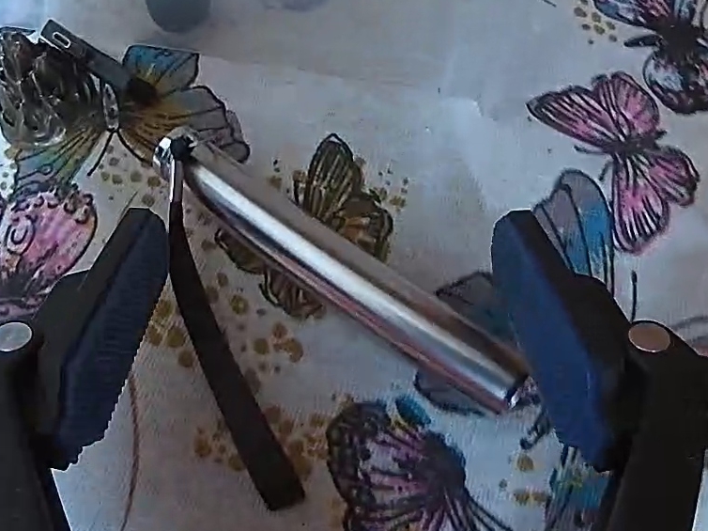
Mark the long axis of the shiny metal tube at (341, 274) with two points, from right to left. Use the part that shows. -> (526, 395) and (164, 140)
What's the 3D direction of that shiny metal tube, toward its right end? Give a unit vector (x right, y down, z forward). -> (0.80, 0.56, -0.22)
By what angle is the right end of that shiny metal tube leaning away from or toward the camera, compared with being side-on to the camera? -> 15 deg toward
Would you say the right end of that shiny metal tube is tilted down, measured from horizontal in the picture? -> yes
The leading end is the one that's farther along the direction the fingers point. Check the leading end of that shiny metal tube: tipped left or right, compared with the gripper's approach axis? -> left
